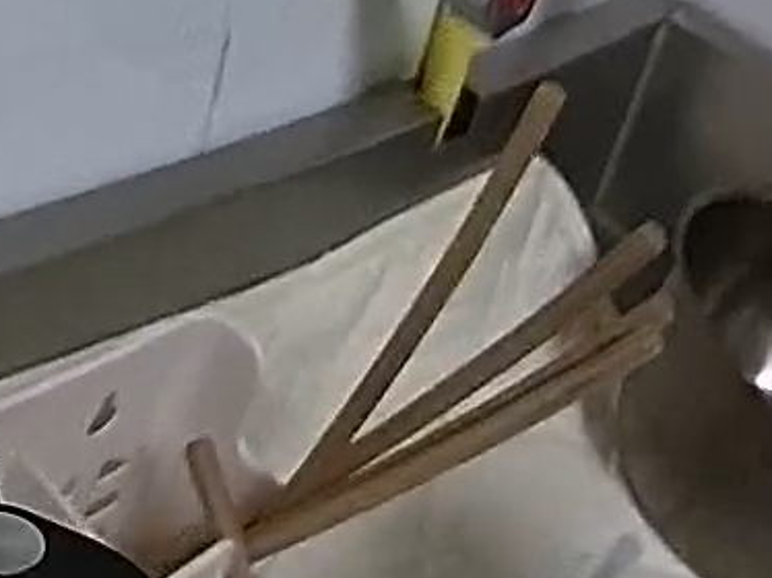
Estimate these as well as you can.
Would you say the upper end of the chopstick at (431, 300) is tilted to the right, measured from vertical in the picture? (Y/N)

Y

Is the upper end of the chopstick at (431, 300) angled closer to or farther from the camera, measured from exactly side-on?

closer to the camera

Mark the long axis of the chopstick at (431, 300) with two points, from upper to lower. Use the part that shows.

(555, 85) and (290, 505)

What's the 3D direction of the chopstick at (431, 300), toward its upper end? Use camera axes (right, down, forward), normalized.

[0.47, -0.76, -0.45]

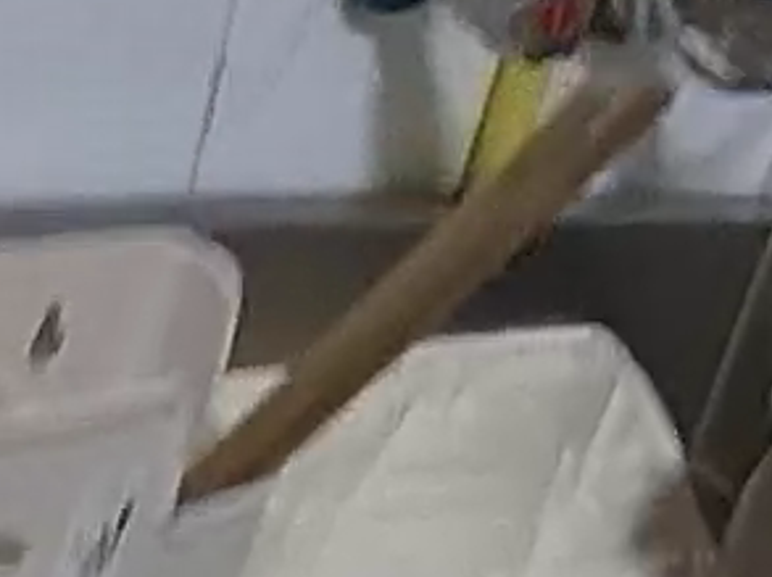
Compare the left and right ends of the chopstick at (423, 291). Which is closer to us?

the right end

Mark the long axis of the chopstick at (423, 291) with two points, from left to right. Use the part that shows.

(191, 505) and (653, 77)

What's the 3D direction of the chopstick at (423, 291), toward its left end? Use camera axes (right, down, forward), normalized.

[-0.68, 0.64, 0.36]

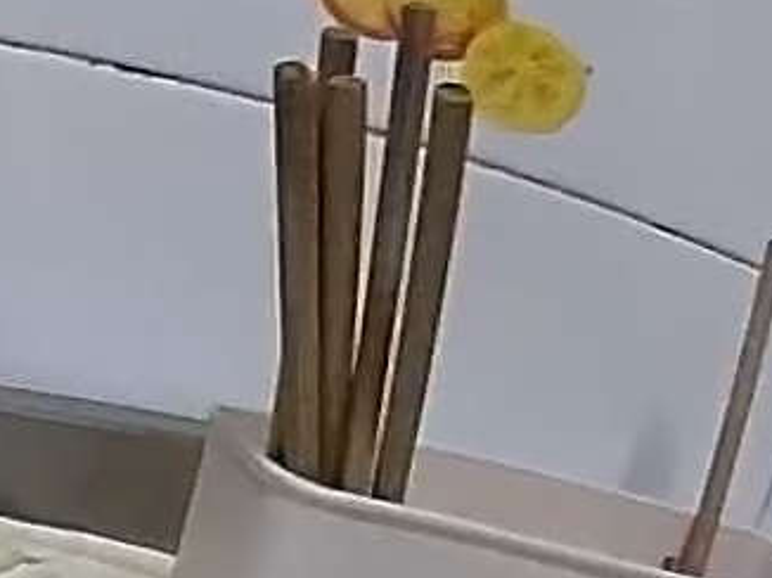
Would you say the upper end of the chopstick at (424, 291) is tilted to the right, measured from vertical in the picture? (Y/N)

Y

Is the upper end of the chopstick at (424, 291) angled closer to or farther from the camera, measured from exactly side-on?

closer to the camera

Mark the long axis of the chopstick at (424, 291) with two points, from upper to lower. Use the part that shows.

(456, 84) and (387, 500)

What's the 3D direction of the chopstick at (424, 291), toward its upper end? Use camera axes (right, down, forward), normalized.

[0.13, -0.79, -0.59]

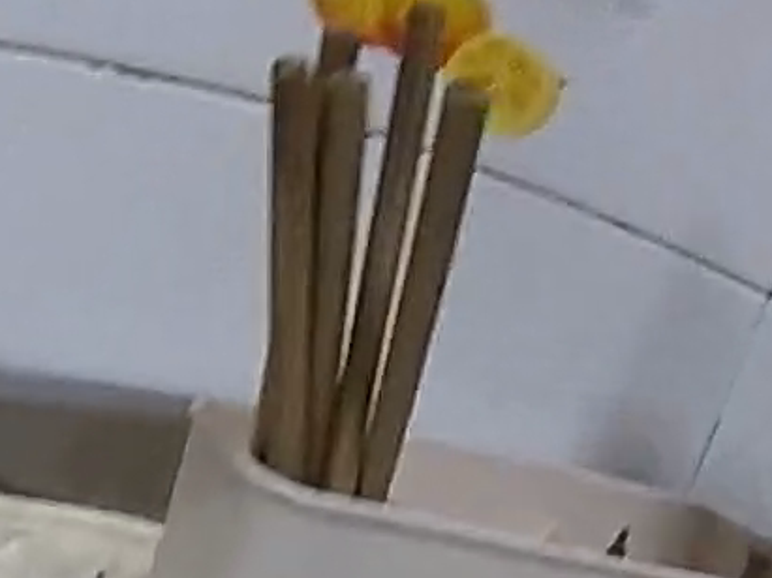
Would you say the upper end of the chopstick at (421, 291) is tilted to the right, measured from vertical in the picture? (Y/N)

Y

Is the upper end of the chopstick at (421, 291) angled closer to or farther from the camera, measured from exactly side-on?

closer to the camera

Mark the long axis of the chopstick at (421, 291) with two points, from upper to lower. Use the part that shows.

(471, 85) and (368, 499)

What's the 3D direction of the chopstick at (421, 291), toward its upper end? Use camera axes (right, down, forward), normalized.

[0.17, -0.76, -0.63]

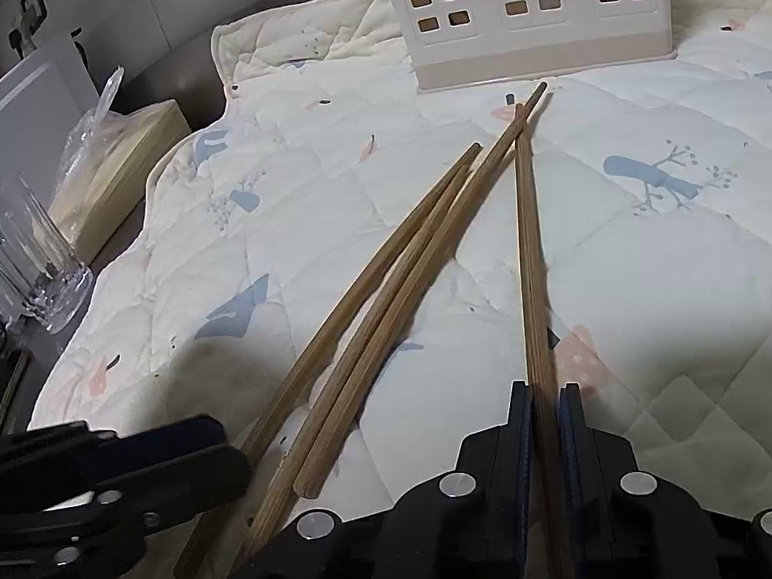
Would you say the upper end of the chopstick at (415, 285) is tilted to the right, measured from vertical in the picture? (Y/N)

Y

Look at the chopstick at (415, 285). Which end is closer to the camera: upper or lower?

the lower end

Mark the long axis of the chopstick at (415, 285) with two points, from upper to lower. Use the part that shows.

(547, 83) and (303, 497)

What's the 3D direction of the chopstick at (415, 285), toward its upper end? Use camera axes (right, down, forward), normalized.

[0.48, -0.74, 0.47]

